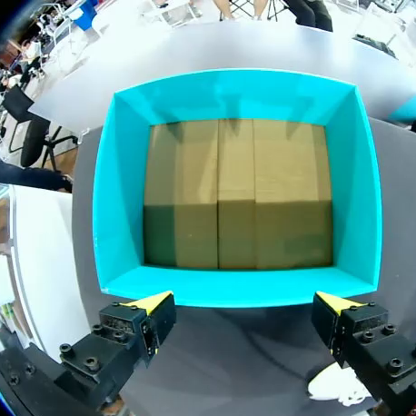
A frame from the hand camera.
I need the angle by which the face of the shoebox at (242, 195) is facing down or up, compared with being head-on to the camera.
up by 8°
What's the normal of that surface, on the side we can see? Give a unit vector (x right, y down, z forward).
x=-0.18, y=-0.07, z=-0.98
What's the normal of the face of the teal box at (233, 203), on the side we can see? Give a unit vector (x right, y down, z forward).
x=-0.18, y=-0.07, z=-0.98
